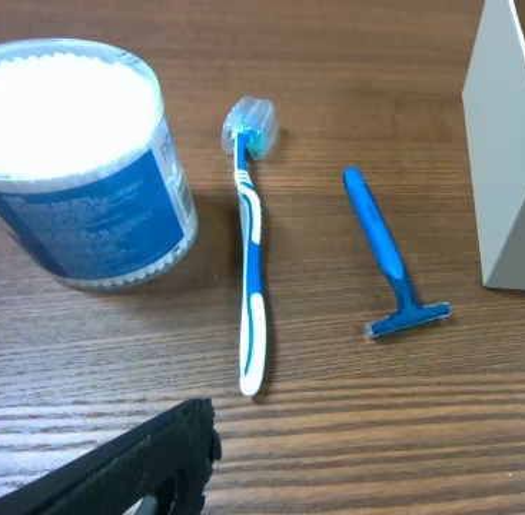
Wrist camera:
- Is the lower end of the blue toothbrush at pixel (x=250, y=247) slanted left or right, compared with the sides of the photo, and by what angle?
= 2 degrees right.
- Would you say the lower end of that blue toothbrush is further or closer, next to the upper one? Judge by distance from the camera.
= Closer.
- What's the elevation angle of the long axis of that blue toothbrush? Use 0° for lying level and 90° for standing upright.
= 2 degrees.
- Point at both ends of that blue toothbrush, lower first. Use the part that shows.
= (x=256, y=395) and (x=245, y=97)
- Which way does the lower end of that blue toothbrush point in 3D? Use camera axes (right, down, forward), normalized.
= [0.04, 0.82, -0.57]
